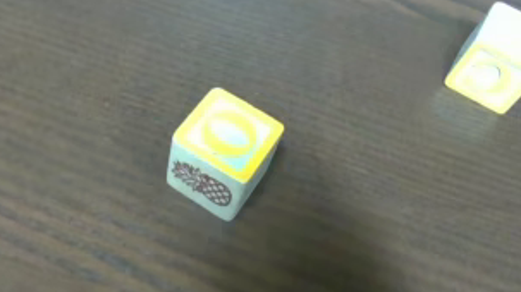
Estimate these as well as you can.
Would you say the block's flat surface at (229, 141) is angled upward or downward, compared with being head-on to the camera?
upward

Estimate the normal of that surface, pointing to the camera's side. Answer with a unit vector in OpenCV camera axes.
[0.21, -0.52, -0.83]

